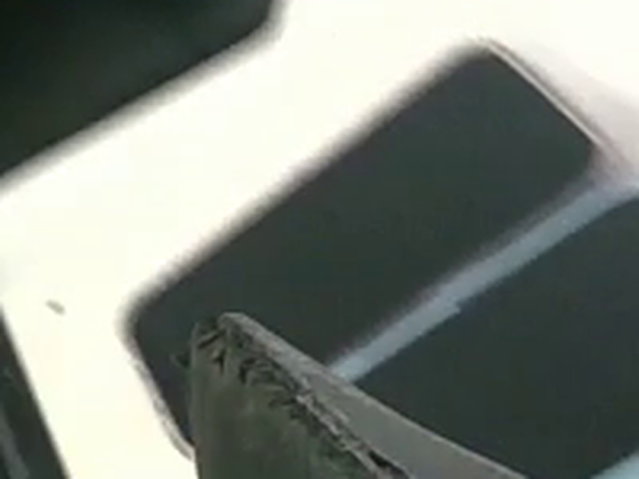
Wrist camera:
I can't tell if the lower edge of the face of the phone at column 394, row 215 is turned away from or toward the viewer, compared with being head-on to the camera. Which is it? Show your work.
Normal (right, down, forward): x=-0.46, y=-0.53, z=-0.71
Result: toward
